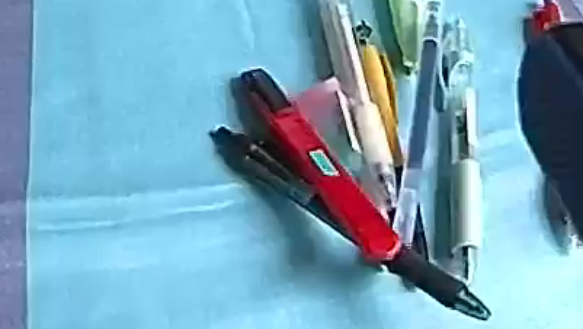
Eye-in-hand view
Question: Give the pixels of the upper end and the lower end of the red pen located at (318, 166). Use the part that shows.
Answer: (246, 72) and (391, 259)

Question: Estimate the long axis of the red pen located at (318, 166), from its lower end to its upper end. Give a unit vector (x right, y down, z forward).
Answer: [-0.43, -0.60, 0.68]

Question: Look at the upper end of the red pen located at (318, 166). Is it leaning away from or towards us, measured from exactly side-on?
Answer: Away from us

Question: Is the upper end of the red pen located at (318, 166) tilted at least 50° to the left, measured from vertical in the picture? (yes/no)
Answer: No

